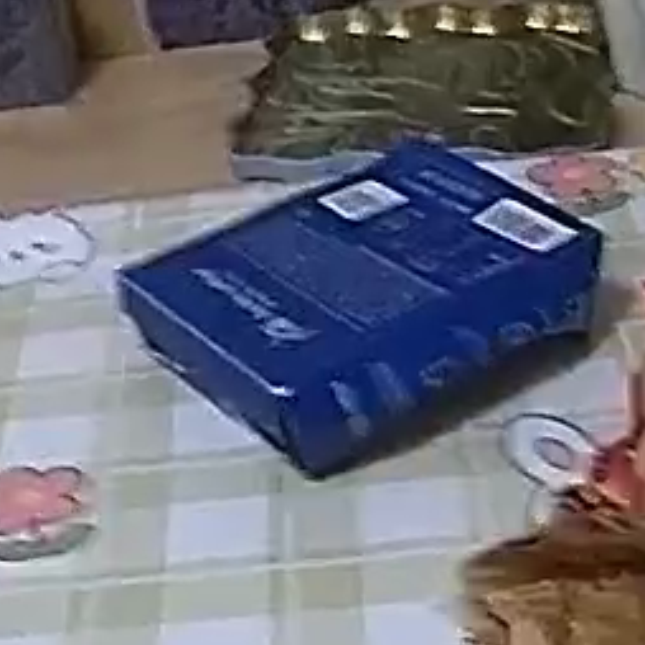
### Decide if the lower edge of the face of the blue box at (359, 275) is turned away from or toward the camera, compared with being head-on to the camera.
Toward the camera

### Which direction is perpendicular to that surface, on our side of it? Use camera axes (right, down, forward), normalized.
x=-0.09, y=-0.84, z=-0.53

